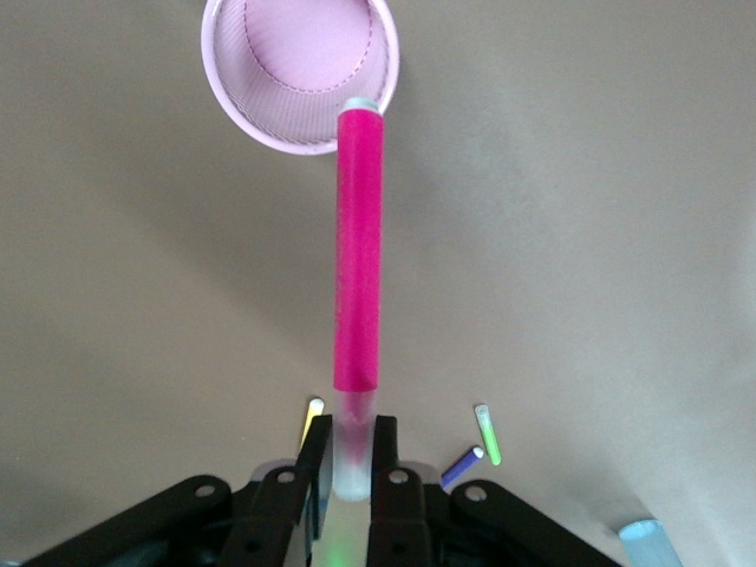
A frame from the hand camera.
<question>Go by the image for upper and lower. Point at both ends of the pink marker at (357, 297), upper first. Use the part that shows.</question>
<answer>(362, 98) and (353, 500)</answer>
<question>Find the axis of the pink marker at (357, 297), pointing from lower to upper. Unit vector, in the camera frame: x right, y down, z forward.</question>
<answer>(0.03, -0.99, -0.17)</answer>
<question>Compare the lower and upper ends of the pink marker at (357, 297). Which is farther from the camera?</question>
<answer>lower</answer>
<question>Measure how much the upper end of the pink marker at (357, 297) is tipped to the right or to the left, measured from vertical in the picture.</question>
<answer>1 degree right</answer>
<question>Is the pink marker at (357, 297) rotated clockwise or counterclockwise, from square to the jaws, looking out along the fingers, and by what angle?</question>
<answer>3 degrees CW</answer>
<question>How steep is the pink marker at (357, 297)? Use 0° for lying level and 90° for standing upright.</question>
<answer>29 degrees</answer>
